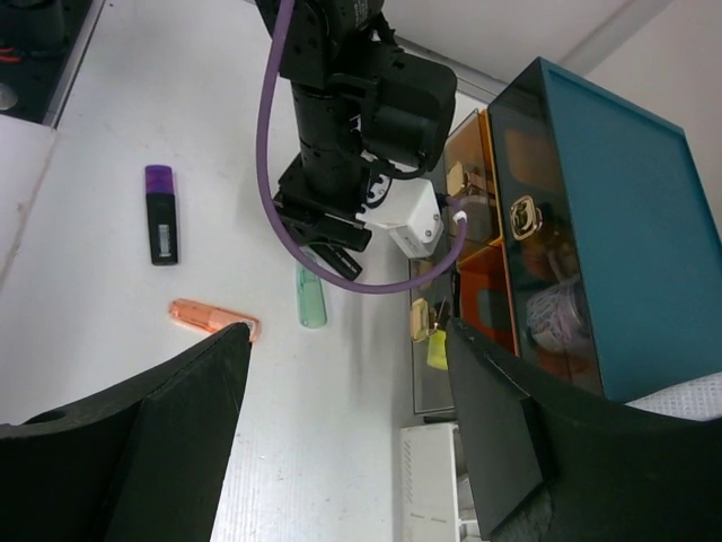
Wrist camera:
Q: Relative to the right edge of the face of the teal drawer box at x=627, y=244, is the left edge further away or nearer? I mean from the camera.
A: Nearer
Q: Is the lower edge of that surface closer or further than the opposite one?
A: Closer
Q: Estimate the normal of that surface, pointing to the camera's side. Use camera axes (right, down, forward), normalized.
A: [0.43, -0.36, -0.83]
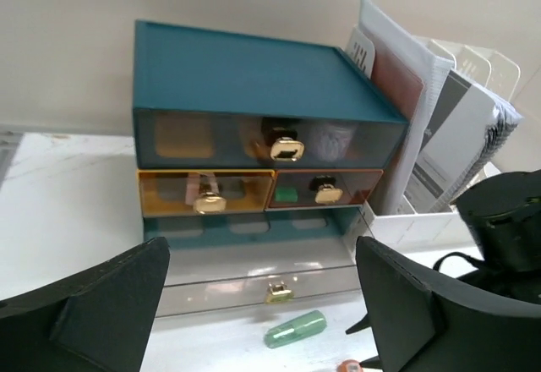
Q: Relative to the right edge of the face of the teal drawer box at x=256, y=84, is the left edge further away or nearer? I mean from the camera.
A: Nearer
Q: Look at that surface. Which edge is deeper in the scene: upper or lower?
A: The upper edge
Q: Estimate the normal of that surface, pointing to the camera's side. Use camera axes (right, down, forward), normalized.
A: [0.21, -0.72, -0.66]
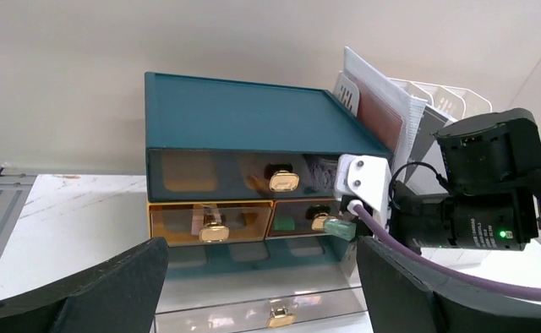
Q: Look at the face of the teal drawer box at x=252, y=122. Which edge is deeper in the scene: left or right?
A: The right edge
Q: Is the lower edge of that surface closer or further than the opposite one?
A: Closer
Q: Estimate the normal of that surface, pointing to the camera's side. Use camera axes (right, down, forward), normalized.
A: [0.20, -0.83, -0.52]
